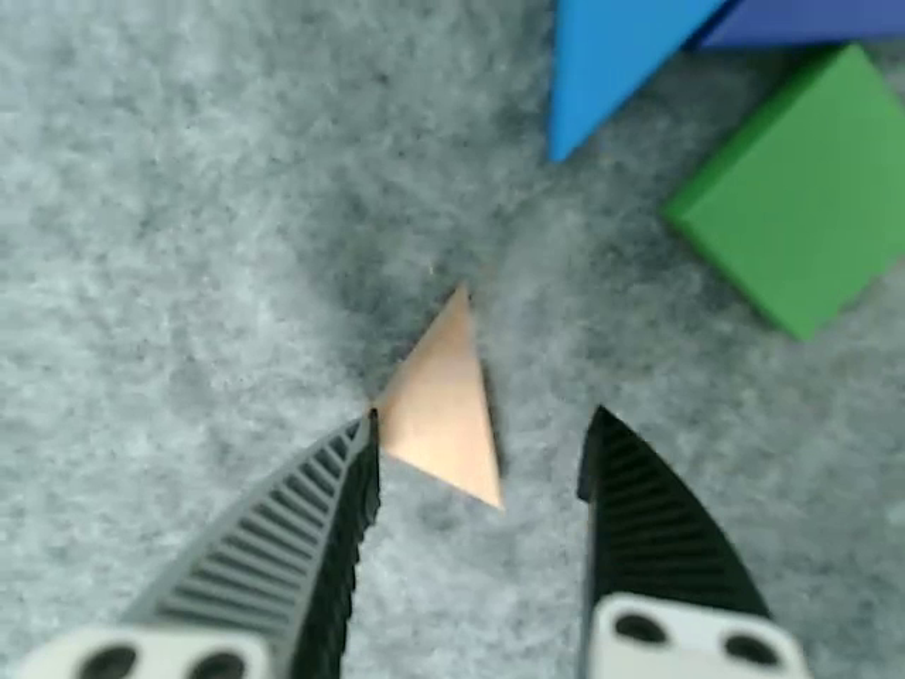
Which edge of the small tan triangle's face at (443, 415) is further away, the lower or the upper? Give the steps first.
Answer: Normal (right, down, forward): x=0.06, y=0.42, z=-0.91
Result: the lower edge
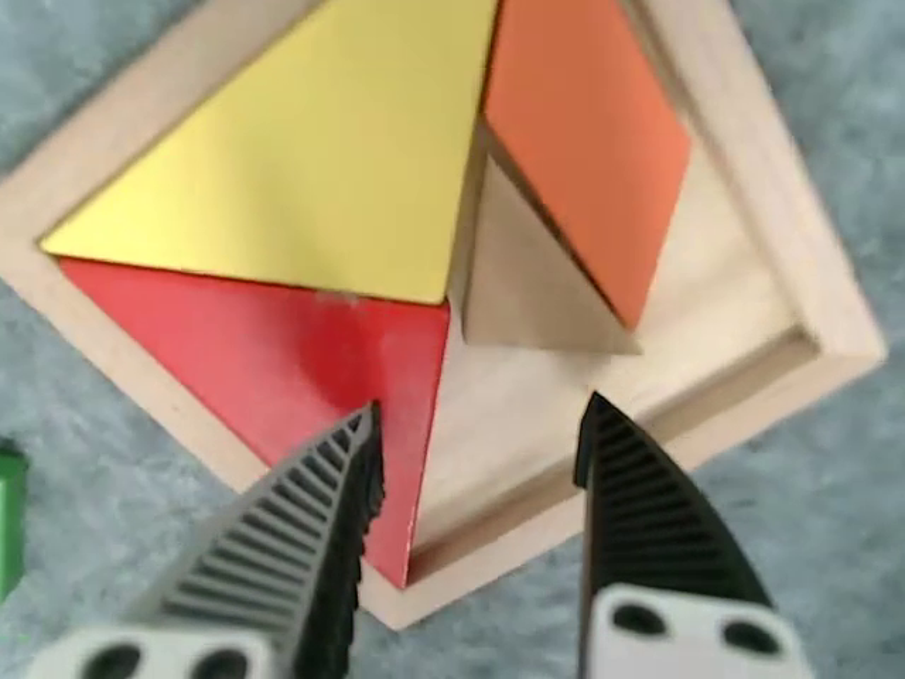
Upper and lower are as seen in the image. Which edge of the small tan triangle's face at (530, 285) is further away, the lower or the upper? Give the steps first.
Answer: Normal (right, down, forward): x=-0.03, y=0.54, z=-0.84
Result: the lower edge
